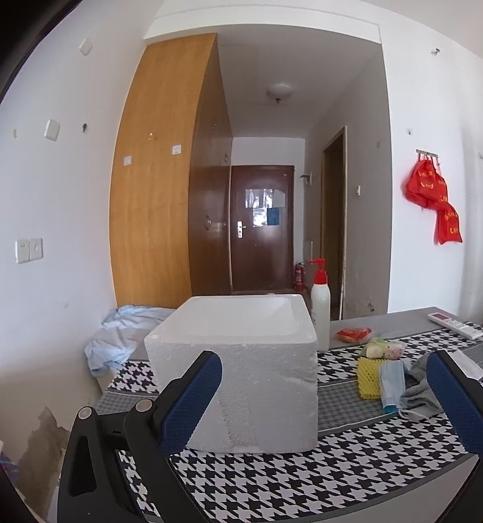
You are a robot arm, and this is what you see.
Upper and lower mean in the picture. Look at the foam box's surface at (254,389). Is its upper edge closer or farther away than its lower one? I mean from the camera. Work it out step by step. Normal (right, down, forward): (-0.18, 0.13, -0.97)
Result: Closer.
